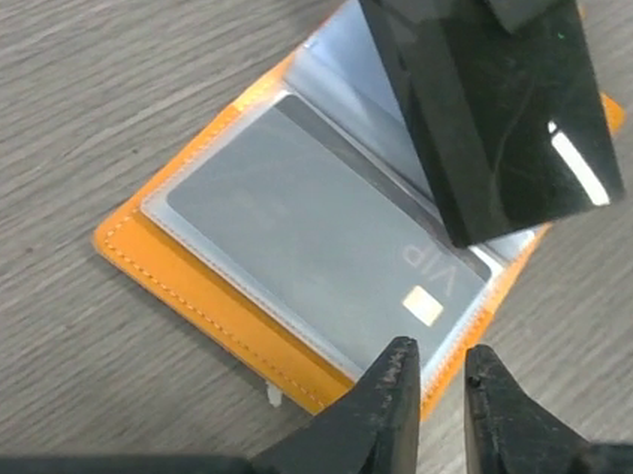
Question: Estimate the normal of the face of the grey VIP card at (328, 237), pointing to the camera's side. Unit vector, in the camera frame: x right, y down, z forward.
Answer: (0.17, -0.34, -0.93)

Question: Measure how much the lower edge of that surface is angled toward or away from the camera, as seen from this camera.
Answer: toward the camera by 20 degrees

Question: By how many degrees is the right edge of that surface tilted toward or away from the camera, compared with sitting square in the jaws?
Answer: away from the camera by 21 degrees

